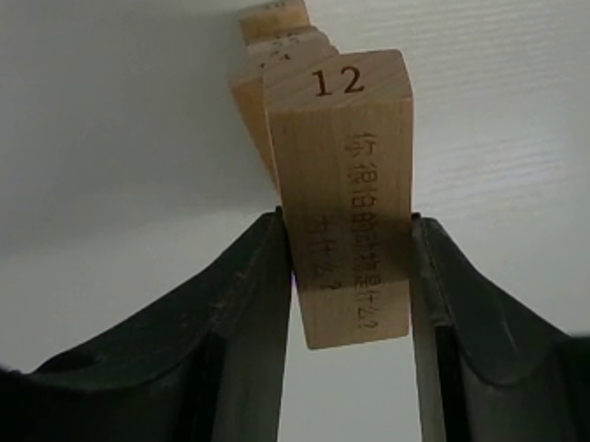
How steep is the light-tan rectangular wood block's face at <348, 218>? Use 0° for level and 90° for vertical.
19°
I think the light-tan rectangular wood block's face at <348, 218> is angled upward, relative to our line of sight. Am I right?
nope
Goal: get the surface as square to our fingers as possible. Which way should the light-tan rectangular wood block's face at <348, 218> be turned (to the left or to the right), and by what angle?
turn it left by 5°
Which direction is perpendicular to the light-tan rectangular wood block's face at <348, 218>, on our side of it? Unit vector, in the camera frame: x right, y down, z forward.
(0.01, 0.72, -0.70)
